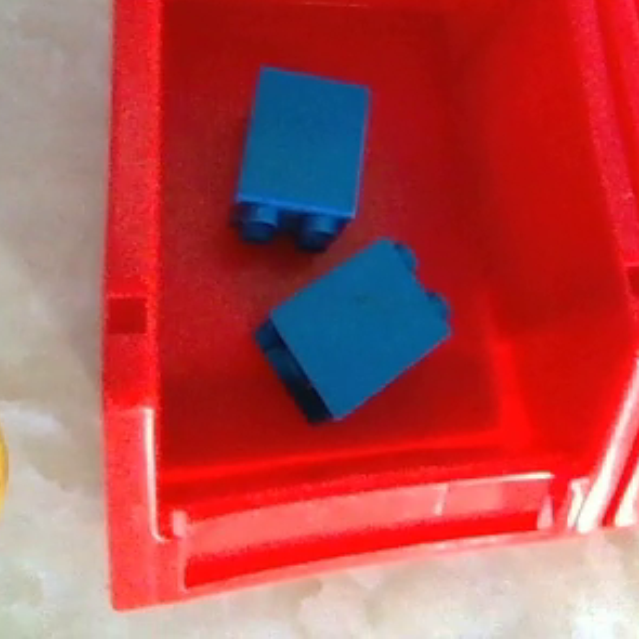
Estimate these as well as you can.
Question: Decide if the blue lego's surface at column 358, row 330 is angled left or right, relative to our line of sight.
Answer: Right.

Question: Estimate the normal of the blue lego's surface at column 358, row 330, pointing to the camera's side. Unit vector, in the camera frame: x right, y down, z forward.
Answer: x=0.20, y=-0.15, z=-0.97

